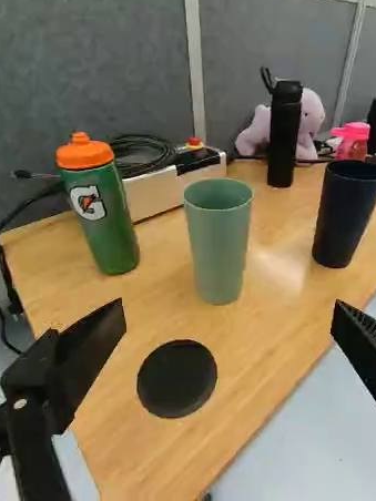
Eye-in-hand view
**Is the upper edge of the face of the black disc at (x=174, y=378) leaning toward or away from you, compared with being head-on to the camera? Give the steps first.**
Normal (right, down, forward): [-0.09, -0.79, -0.60]
Result: away

